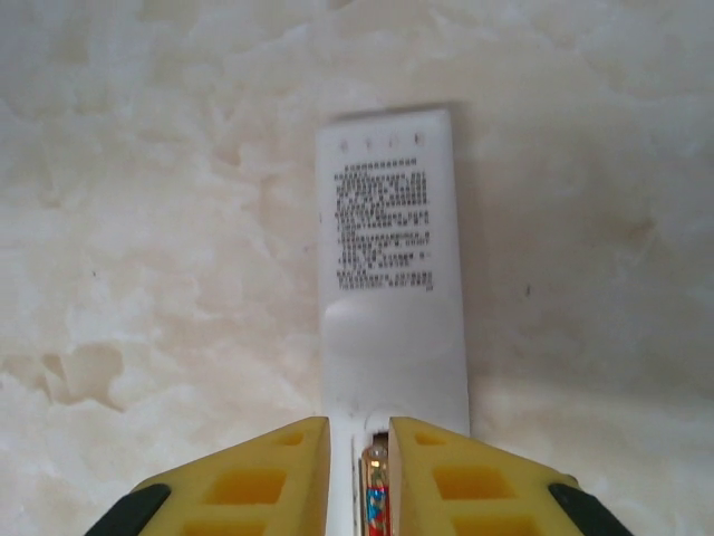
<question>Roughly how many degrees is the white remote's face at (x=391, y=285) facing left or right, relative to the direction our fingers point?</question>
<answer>left by 14 degrees</answer>
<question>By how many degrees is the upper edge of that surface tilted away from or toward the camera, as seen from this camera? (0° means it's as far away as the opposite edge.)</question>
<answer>away from the camera by 5 degrees</answer>
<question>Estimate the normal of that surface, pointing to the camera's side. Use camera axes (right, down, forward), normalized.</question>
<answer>x=-0.20, y=-0.13, z=-0.97</answer>
